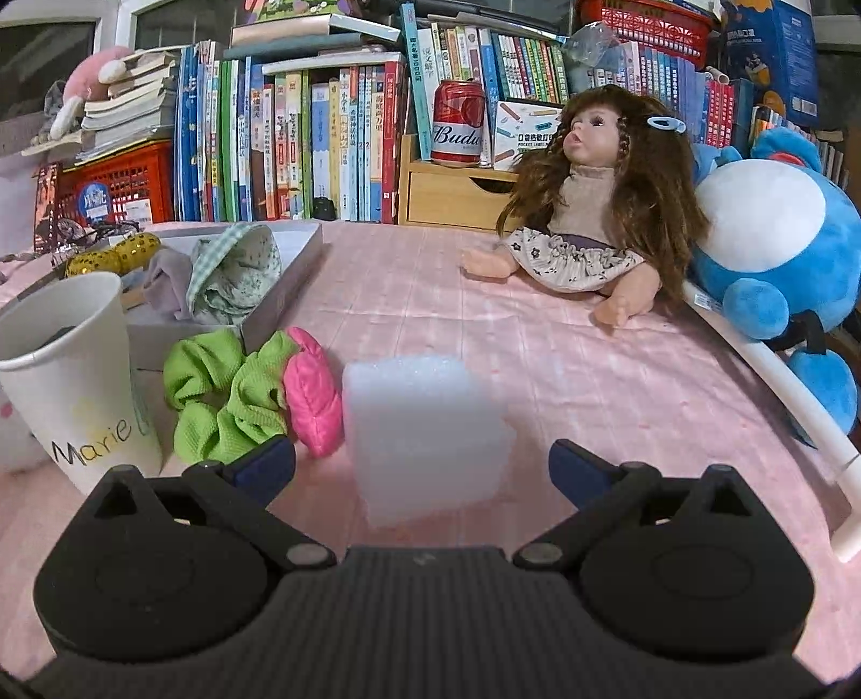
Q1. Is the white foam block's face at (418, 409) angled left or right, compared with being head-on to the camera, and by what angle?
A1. Right by 5 degrees.

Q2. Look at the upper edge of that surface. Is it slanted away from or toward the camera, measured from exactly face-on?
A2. Away.

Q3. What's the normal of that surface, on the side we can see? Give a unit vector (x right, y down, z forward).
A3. [0.08, -0.81, -0.59]

